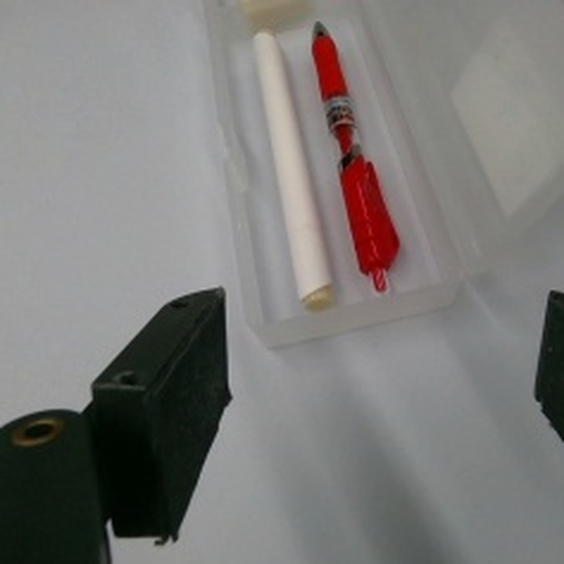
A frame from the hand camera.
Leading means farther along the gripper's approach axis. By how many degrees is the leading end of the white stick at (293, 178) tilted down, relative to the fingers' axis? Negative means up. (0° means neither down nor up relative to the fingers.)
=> -43
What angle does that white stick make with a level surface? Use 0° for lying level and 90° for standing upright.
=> 0 degrees
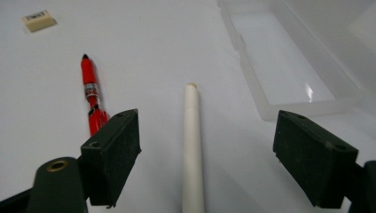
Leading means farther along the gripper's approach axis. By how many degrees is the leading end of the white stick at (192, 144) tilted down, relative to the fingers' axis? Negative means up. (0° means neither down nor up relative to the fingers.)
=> -31
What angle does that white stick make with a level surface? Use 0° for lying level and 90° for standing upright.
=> 3 degrees
